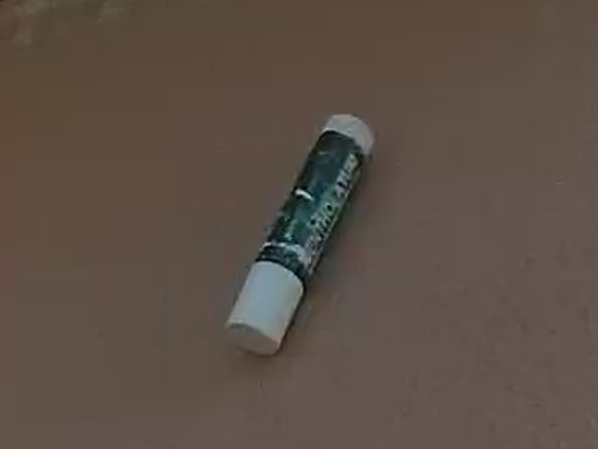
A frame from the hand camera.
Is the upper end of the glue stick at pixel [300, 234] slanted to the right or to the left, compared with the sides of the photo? To the right.
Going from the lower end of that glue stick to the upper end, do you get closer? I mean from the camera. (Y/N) N
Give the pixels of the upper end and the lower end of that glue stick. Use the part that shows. [357, 118] and [249, 353]
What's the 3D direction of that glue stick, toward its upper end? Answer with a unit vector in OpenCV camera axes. [0.39, -0.80, 0.46]
